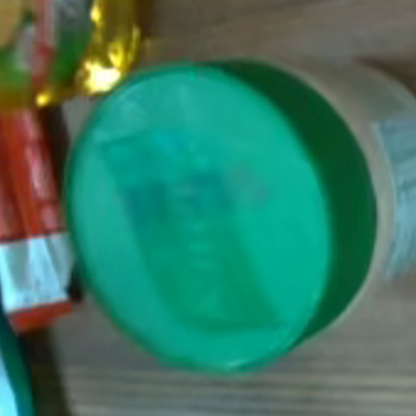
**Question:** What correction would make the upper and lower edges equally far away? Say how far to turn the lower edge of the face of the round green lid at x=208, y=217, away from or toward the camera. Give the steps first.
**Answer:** Normal (right, down, forward): x=-0.53, y=0.14, z=-0.84
Result: turn it 10° toward the camera

